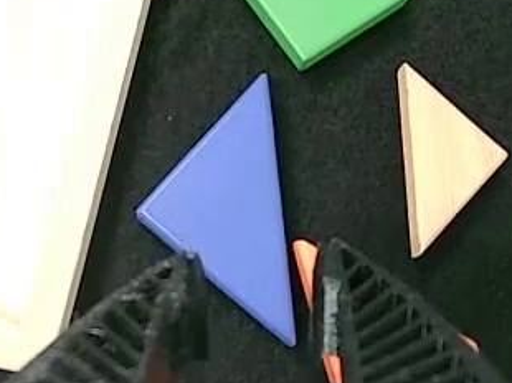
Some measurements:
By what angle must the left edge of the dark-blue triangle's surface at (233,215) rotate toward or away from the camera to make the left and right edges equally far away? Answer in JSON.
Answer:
{"turn": "away", "degrees": 3}
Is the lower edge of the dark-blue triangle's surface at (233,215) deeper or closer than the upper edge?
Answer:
Closer.
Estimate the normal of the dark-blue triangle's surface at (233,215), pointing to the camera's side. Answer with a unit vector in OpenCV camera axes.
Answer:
(0.08, -0.23, -0.97)
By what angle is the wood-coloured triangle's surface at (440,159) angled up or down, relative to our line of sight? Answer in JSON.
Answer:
{"direction": "up", "degrees": 14}
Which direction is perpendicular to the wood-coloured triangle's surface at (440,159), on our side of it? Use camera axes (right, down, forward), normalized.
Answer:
(0.07, -0.19, -0.98)
